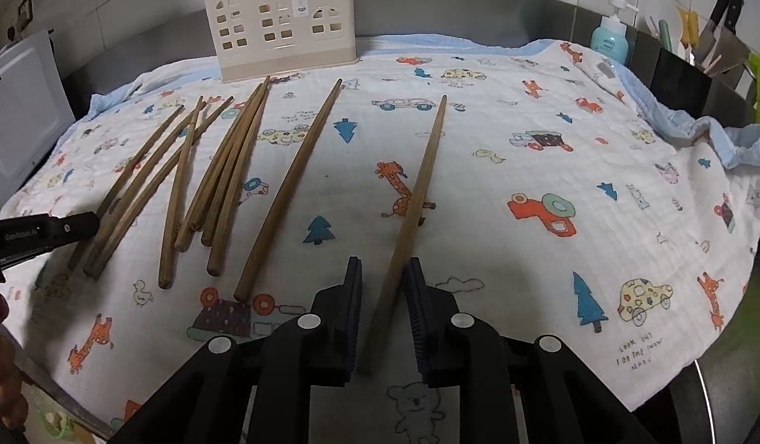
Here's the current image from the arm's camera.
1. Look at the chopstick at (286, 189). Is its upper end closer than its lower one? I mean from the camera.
Nope.
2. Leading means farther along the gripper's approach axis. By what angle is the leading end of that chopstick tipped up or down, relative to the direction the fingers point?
29° up.
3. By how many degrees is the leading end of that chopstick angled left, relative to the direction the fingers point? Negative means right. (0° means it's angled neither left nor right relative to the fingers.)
-6
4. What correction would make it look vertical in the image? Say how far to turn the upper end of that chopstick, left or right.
Turn it 24° left.
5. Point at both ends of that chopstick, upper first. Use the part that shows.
(342, 80) and (241, 302)
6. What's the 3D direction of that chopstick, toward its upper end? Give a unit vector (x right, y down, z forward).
[0.09, -0.75, 0.65]
